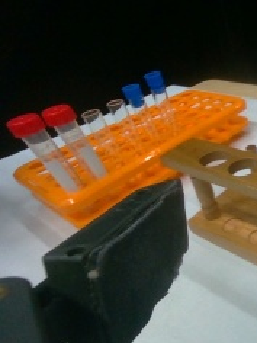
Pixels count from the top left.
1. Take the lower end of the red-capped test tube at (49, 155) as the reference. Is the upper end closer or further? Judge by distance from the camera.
Closer.
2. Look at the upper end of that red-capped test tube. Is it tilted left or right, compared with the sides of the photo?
Left.
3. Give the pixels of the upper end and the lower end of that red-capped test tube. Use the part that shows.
(19, 116) and (76, 191)
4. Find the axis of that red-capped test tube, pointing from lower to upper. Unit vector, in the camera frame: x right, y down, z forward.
x=-0.37, y=-0.76, z=-0.53
